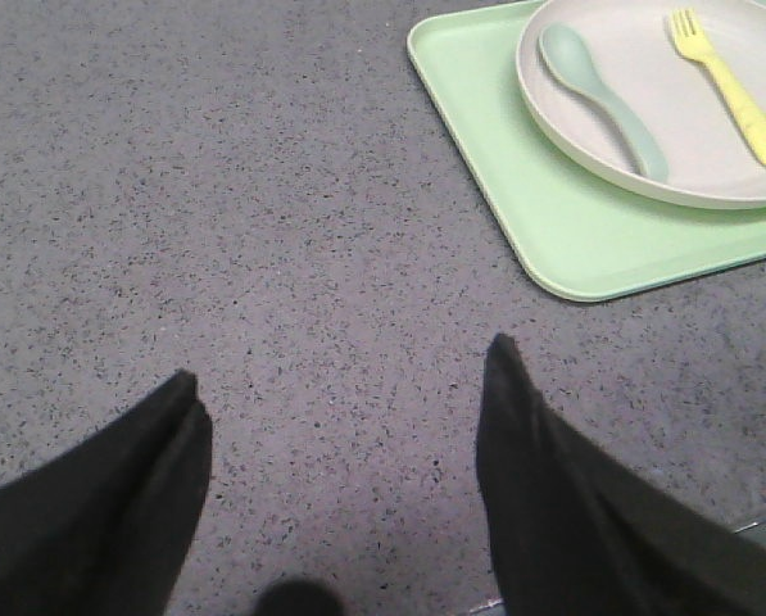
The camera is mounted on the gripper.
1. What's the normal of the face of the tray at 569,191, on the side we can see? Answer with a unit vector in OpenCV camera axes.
(0.04, -0.53, -0.85)
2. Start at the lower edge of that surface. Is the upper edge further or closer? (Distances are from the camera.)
further
